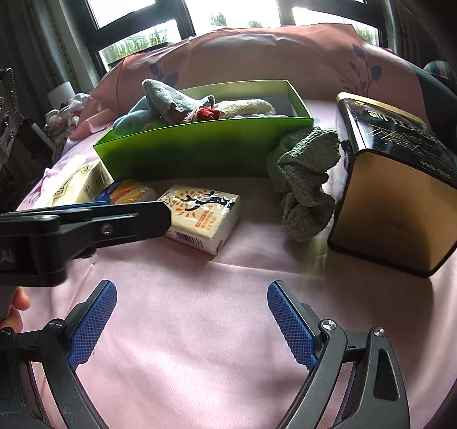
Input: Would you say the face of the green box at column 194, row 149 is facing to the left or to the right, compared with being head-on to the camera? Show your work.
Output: Normal (right, down, forward): (-0.16, 0.75, -0.64)
Result: Left.
